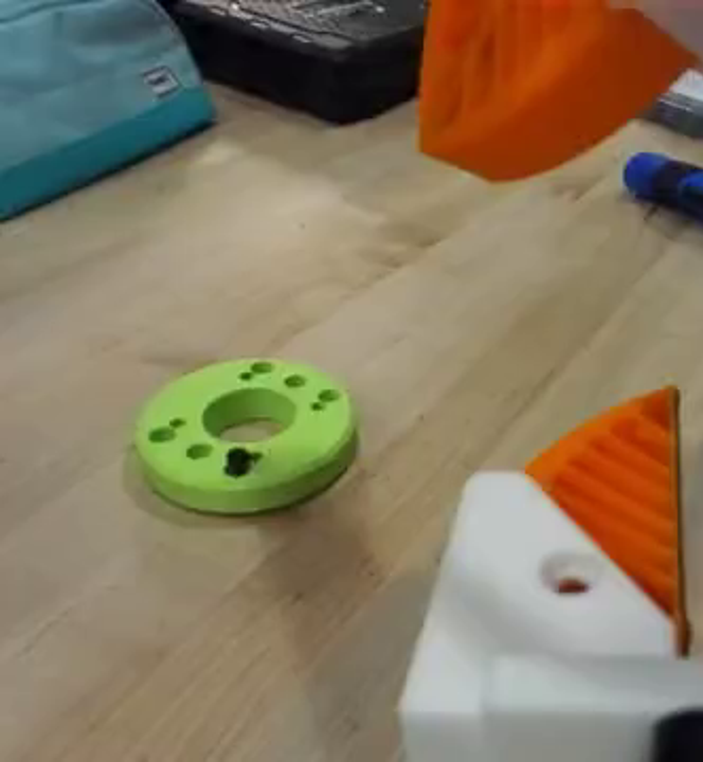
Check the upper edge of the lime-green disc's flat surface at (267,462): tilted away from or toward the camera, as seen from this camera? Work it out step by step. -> Normal (right, down, forward): [-0.04, -0.77, -0.64]
Result: Away
